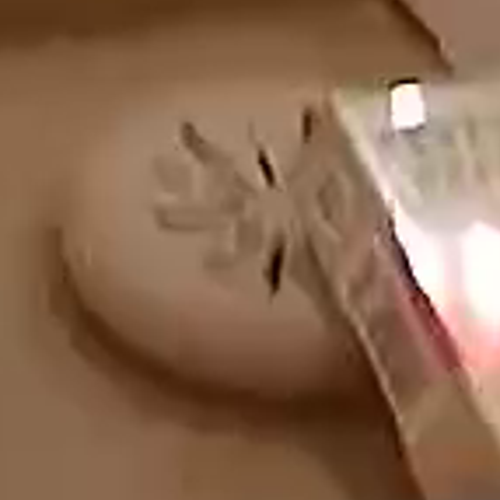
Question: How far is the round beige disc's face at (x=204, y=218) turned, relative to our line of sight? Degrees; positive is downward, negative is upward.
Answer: -50

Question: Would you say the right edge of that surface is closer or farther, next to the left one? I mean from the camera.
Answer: Farther

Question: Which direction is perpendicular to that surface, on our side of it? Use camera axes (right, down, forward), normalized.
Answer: [0.22, -0.74, -0.64]

